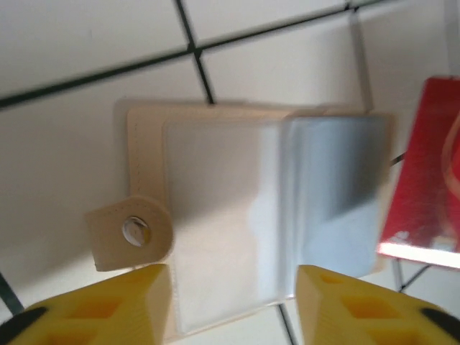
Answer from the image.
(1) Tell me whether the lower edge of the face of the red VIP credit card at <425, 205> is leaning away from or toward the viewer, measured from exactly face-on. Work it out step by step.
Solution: Normal (right, down, forward): (-0.42, 0.17, -0.89)
Result: away from the viewer
